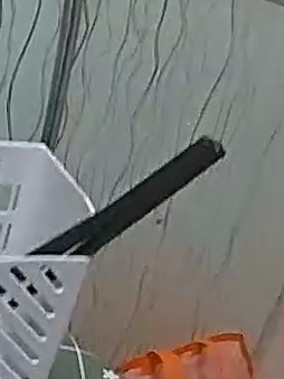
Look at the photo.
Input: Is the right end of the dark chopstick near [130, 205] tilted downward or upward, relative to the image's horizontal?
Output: Upward.
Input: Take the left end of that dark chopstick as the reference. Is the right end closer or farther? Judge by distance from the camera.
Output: Closer.
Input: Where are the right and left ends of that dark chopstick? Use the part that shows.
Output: [220, 144] and [39, 266]
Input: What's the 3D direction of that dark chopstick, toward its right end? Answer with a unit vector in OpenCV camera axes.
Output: x=0.75, y=-0.50, z=-0.44
